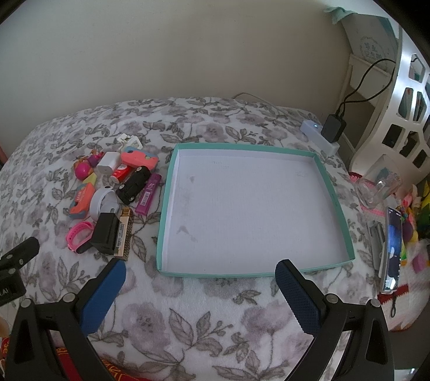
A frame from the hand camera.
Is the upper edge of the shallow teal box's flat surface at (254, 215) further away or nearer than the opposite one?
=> further away
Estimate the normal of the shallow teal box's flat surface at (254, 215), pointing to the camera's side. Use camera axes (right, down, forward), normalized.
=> [0.04, -0.60, -0.80]
